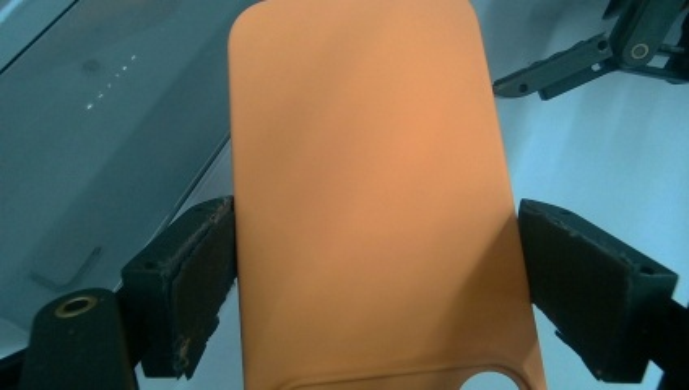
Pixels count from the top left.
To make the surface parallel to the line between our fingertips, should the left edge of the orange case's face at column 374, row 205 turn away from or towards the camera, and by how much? 0°
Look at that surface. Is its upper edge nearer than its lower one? No
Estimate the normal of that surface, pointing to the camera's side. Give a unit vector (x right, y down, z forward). x=-0.01, y=-0.19, z=-0.98
